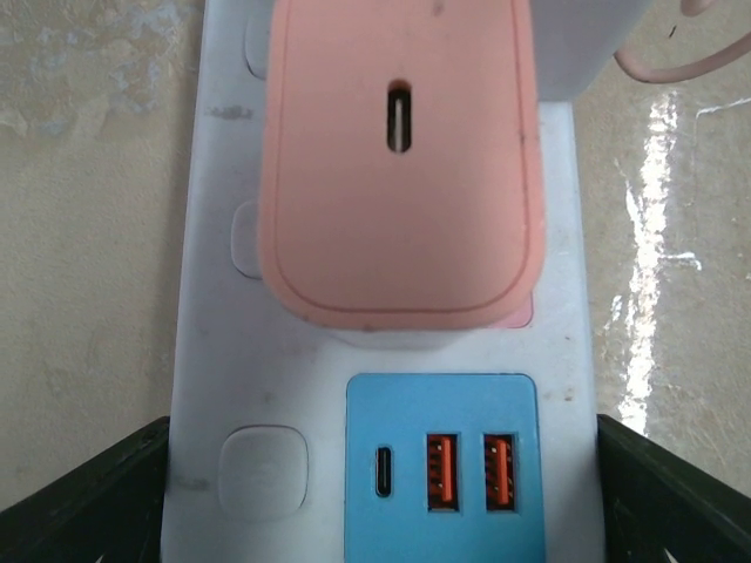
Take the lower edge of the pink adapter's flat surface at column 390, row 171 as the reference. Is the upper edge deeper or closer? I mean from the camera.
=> Deeper
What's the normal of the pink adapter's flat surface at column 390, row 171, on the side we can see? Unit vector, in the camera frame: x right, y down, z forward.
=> (-0.01, -0.16, -0.99)
